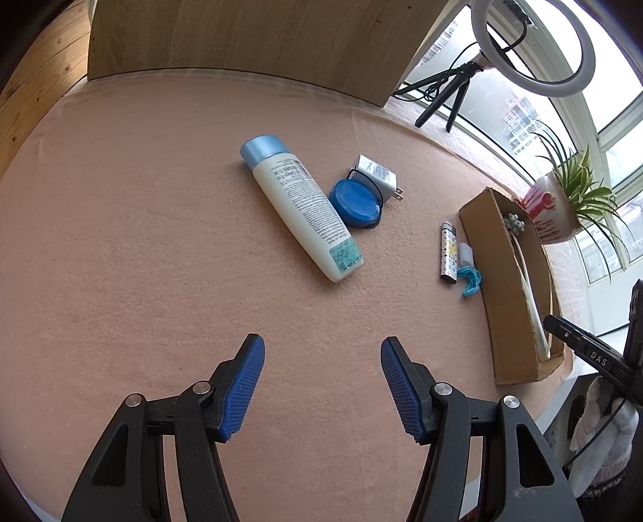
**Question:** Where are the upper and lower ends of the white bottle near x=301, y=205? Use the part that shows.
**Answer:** x=252, y=137 and x=349, y=274

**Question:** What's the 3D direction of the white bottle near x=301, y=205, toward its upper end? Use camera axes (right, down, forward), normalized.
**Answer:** (-0.56, -0.83, 0.07)

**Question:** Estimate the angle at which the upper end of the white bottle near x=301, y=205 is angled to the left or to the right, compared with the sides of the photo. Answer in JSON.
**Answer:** {"direction": "left", "degrees": 35}

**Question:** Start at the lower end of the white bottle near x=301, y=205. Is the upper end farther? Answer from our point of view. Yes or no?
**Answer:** Yes

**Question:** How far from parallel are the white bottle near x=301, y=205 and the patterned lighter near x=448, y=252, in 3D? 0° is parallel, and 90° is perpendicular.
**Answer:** 58°

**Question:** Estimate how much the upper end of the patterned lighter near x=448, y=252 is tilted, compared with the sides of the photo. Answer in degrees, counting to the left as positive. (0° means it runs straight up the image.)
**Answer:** 0

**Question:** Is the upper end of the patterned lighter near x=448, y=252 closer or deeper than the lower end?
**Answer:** Deeper

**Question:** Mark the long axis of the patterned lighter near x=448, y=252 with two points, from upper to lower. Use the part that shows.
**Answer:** x=448, y=221 and x=448, y=283

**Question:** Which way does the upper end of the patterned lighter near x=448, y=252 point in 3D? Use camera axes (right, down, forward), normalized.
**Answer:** (0.30, -0.81, 0.51)

